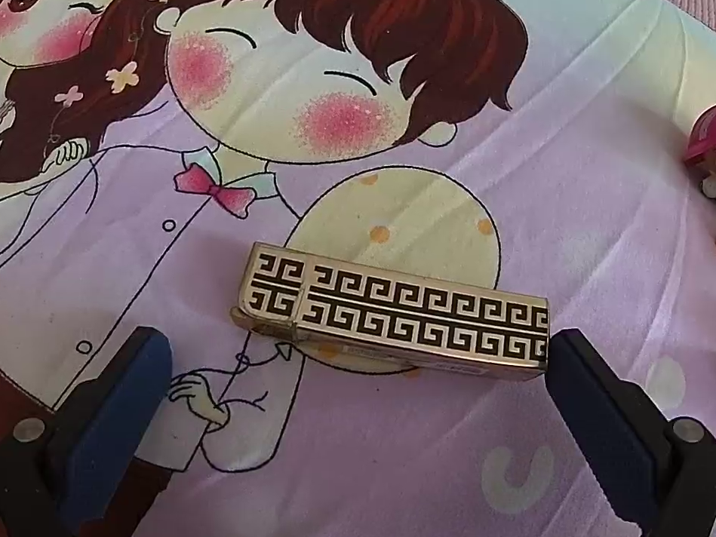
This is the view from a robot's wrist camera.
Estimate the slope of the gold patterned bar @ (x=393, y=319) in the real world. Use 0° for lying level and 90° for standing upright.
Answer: 3°
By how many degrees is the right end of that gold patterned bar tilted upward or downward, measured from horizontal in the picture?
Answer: down by 11°
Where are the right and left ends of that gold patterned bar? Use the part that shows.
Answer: (x=549, y=345) and (x=238, y=284)
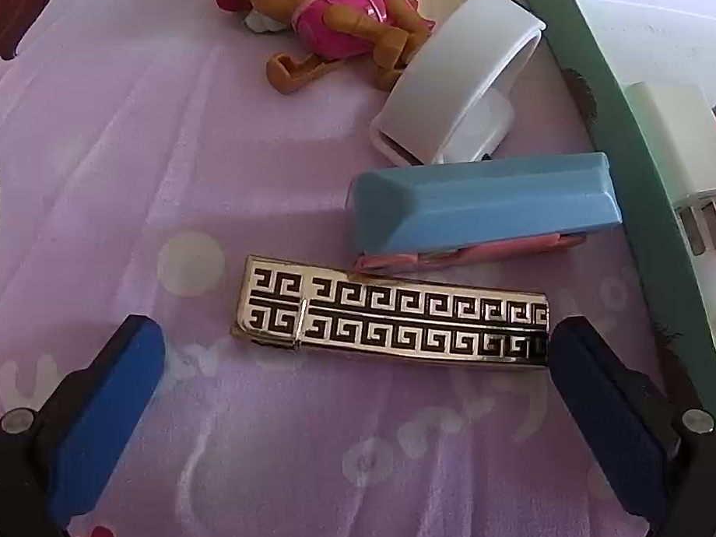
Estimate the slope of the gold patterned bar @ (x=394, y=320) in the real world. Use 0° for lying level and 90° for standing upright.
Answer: 0°
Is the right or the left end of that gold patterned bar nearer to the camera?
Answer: left
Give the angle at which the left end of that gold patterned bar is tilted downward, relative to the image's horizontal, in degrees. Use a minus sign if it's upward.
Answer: -6
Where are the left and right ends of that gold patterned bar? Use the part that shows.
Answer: (x=237, y=299) and (x=552, y=331)
